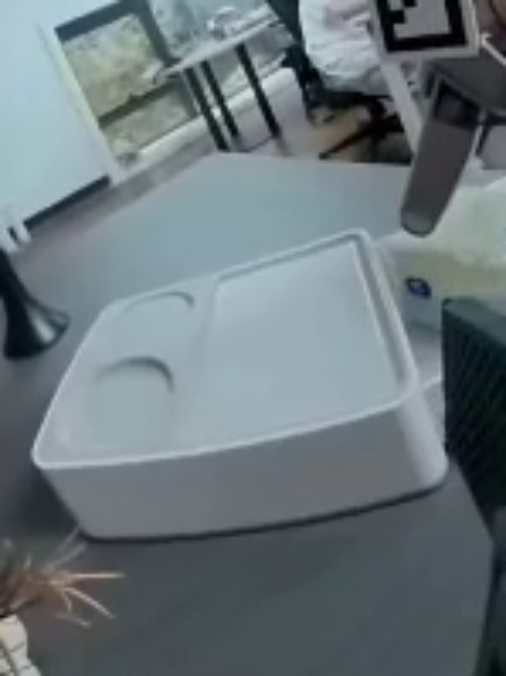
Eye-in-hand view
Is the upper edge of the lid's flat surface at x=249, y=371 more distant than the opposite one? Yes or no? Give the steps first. Normal (right, down, forward): (-0.33, -0.74, -0.58)
Result: yes
